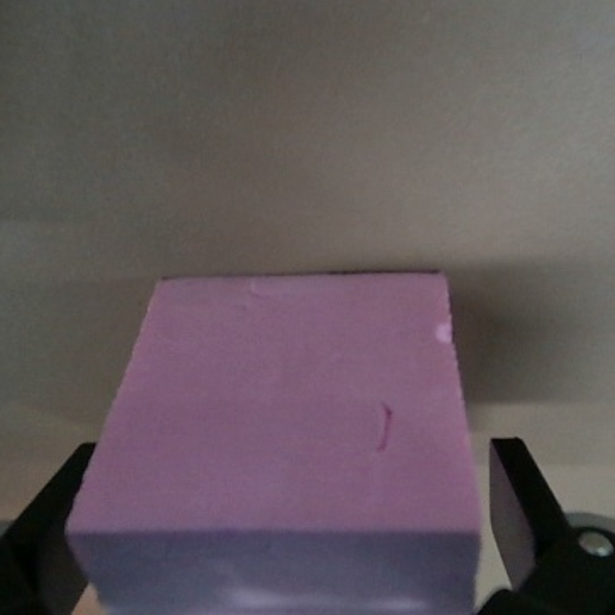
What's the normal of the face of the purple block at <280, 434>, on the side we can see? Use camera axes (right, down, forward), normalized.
x=-0.10, y=-0.76, z=-0.65
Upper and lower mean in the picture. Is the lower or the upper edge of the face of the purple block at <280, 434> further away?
Upper.
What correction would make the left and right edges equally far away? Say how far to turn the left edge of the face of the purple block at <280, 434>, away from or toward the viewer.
Turn it 10 degrees toward the viewer.
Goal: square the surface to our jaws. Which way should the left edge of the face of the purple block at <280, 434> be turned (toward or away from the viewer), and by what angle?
Turn it 3 degrees toward the viewer.
